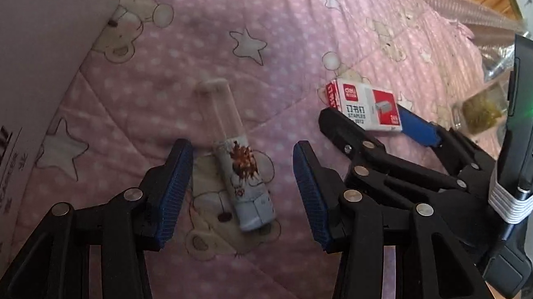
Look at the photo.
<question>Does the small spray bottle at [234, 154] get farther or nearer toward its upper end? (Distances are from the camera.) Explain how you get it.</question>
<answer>Ends: upper [209, 79]; lower [261, 227]
Axis, lower to upper (right, down, forward): [-0.36, -0.91, 0.21]
Result: farther</answer>
